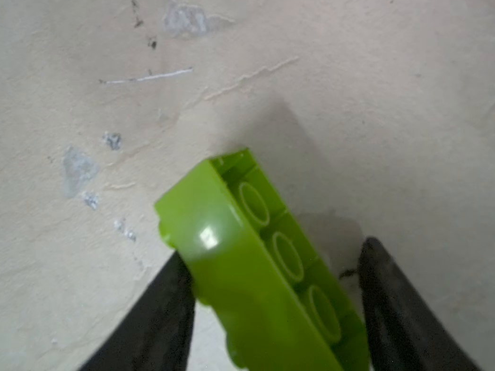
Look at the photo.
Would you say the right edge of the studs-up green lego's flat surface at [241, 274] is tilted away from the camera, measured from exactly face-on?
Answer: No
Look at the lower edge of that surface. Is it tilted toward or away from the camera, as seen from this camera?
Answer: Away from the camera
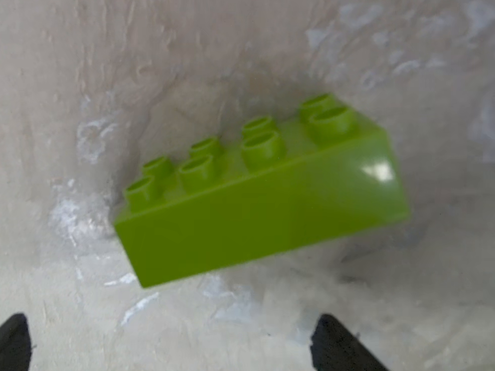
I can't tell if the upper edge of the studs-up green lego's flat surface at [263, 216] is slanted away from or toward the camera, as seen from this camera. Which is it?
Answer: Toward the camera
